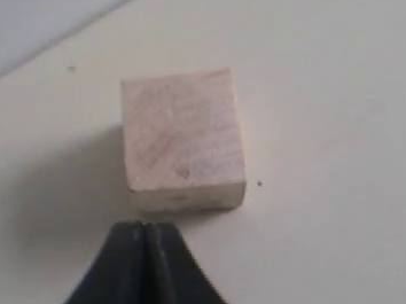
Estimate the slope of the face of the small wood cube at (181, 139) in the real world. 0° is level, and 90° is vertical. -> 2°
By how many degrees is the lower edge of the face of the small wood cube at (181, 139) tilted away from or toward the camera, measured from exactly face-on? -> toward by 16°
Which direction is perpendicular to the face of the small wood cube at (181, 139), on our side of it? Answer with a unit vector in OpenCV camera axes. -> x=0.02, y=-0.25, z=-0.97
